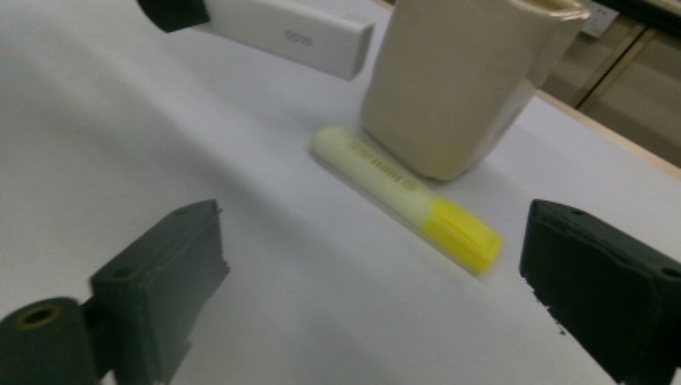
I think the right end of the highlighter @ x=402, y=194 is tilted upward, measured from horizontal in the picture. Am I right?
no
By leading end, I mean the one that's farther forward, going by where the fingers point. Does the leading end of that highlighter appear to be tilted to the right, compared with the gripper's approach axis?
no
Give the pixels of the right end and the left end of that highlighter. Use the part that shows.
x=497, y=259 and x=315, y=134
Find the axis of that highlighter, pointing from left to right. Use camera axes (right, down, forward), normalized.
[0.78, 0.57, -0.27]
